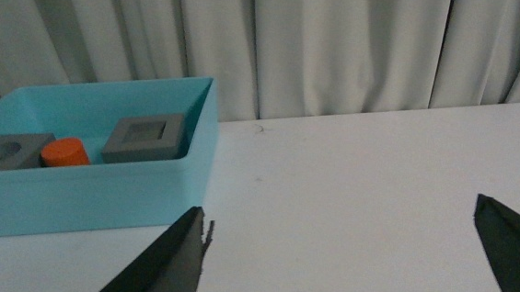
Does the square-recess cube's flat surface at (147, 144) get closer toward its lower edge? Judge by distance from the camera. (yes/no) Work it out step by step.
Normal (right, down, forward): (-0.05, -0.83, -0.56)
Result: yes
